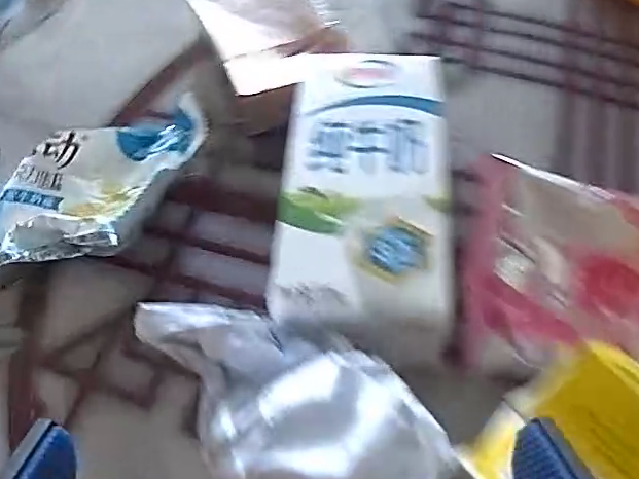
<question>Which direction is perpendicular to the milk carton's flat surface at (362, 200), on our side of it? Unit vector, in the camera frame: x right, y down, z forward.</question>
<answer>(-0.07, -0.54, -0.84)</answer>
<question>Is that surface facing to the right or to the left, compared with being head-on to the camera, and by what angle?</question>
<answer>1 degree left</answer>
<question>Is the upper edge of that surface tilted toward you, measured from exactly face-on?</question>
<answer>No</answer>
